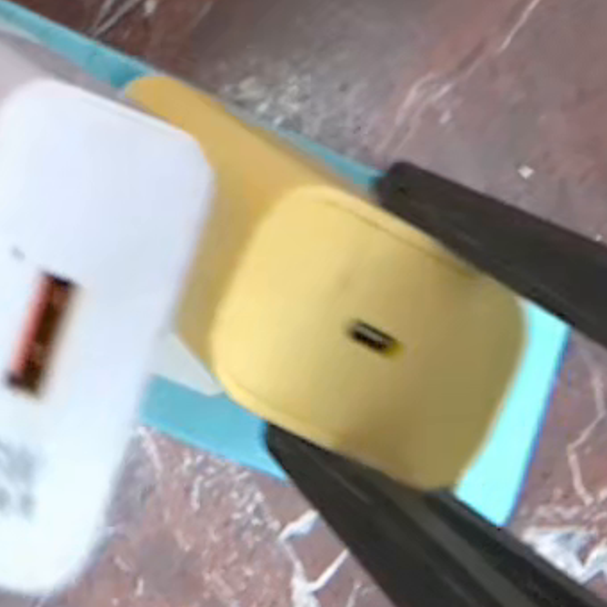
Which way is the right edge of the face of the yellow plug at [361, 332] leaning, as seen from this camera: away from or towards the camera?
away from the camera
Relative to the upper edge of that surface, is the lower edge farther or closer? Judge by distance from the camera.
farther
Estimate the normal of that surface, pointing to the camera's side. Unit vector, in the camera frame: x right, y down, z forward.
[0.51, 0.43, -0.74]
